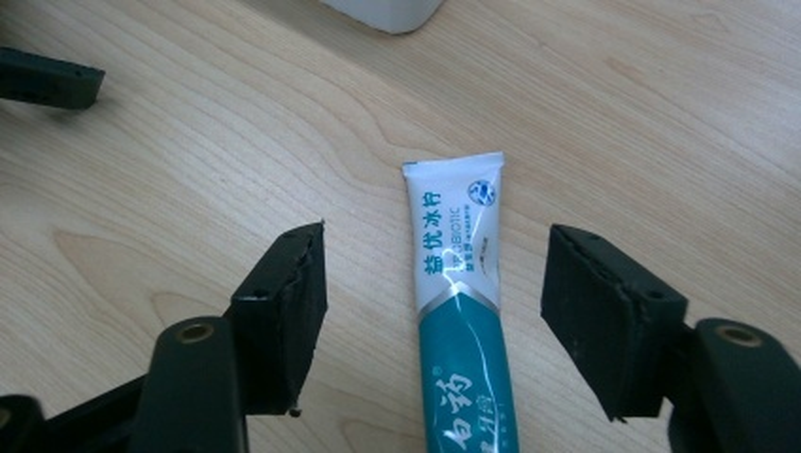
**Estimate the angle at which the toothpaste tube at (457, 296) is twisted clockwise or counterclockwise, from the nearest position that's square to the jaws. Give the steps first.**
Ends: upper (445, 157); lower (471, 452)
Axis, lower to upper (right, down, forward): (-0.04, -0.93, 0.37)
Fingers: (-0.01, -0.31, 0.95)
Result: 3 deg counterclockwise

